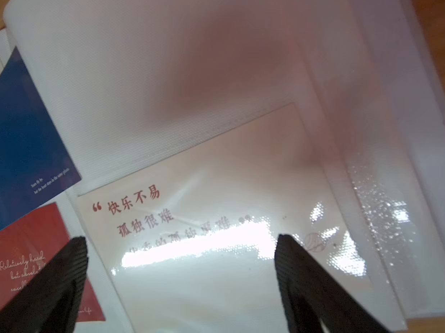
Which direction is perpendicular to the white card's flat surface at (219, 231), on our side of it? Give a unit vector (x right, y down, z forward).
(-0.09, 0.34, -0.94)
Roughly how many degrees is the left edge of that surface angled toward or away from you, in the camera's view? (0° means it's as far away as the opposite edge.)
8° away from me
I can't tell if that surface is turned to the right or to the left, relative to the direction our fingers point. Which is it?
to the left
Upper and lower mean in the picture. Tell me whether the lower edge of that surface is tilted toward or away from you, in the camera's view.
away from me
